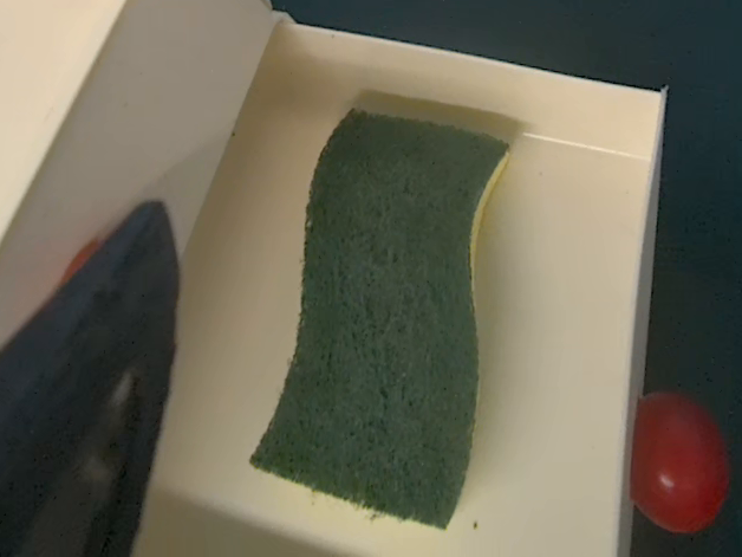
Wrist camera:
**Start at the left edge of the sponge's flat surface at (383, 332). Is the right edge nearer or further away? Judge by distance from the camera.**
nearer

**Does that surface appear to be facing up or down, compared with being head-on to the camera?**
up

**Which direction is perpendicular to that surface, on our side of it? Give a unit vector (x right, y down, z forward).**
x=-0.32, y=-0.19, z=-0.93

